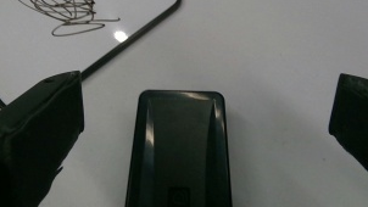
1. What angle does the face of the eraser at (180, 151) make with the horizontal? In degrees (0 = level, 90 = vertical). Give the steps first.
Normal (right, down, forward): x=0.00, y=-0.41, z=-0.91
Up: x=0.04, y=-0.41, z=-0.91
Result: 3°
